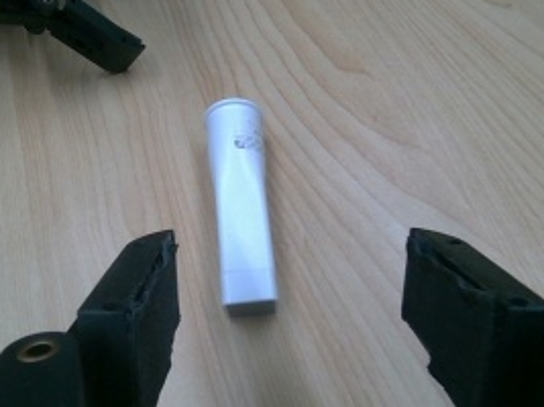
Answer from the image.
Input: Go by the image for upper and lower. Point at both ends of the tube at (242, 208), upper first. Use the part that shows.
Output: (230, 98) and (253, 315)
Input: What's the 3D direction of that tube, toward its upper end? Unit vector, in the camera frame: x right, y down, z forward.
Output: (-0.12, -0.87, 0.47)
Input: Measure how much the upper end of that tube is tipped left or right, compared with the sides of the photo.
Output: 6 degrees left
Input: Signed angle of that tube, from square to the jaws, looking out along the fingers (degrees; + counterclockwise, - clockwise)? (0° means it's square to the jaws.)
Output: 8
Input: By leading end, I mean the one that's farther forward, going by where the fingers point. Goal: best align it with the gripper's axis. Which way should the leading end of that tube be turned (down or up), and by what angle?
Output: Turn it 47 degrees down
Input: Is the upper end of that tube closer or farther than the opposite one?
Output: Farther
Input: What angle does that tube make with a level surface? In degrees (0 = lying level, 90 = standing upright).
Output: 3 degrees
